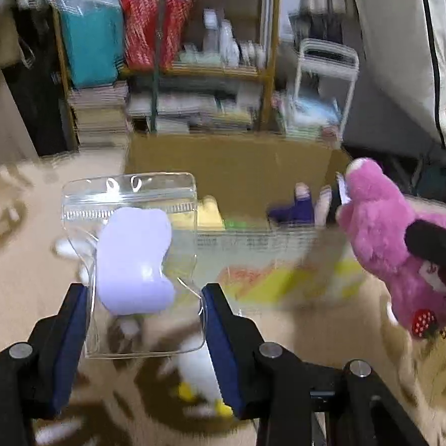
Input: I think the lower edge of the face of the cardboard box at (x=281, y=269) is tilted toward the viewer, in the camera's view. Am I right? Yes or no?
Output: No
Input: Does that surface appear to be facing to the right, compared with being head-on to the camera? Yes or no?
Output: Yes
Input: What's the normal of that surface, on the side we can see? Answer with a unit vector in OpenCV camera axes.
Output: (0.17, 0.68, -0.71)
